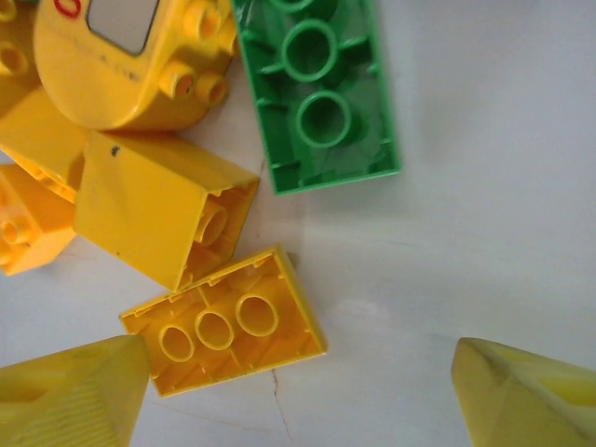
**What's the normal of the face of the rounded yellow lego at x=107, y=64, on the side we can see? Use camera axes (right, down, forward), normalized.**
[-0.32, 0.22, -0.92]

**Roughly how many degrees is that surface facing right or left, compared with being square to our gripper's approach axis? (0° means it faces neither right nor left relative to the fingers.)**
left by 19 degrees

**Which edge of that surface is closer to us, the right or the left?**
right

